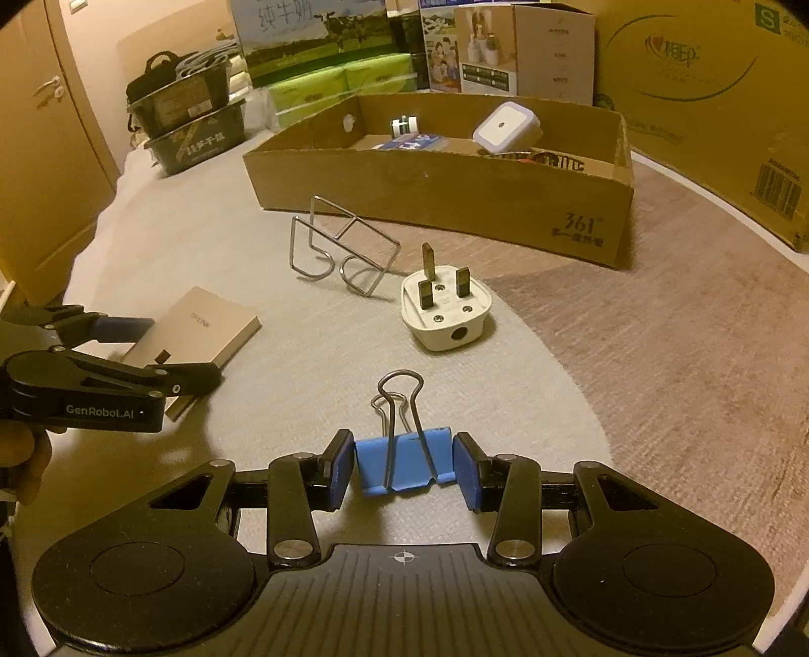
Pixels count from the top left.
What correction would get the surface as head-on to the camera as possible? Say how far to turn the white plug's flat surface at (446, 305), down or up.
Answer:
Turn it 46 degrees down
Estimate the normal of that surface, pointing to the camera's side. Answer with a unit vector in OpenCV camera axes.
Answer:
[-0.11, -0.67, -0.73]
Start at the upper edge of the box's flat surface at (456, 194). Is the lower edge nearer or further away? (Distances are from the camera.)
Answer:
Further away
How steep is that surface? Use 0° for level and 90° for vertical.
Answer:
89 degrees
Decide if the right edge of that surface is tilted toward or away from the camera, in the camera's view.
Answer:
Toward the camera
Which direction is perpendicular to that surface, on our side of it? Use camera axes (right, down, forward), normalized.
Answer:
[-0.43, 0.71, -0.56]
